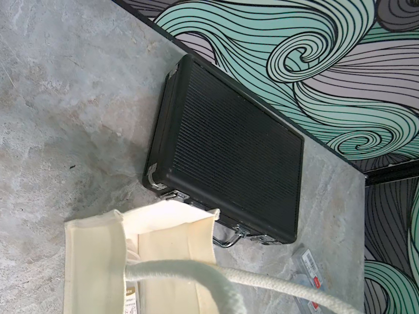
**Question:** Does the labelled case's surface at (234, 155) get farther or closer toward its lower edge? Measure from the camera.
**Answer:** closer

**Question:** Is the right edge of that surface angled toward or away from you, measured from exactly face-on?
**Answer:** away

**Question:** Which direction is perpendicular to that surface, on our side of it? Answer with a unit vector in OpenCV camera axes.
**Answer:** x=0.69, y=-0.31, z=-0.65

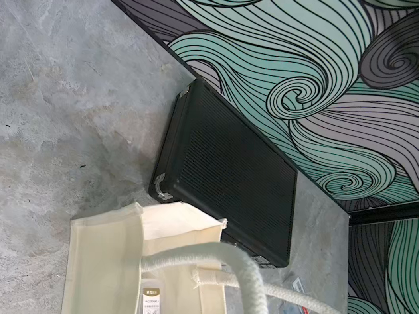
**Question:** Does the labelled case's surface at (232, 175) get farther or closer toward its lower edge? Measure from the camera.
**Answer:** closer

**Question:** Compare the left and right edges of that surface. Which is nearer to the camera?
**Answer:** left

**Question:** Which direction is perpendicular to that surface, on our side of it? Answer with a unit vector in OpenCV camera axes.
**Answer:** x=0.73, y=-0.30, z=-0.61

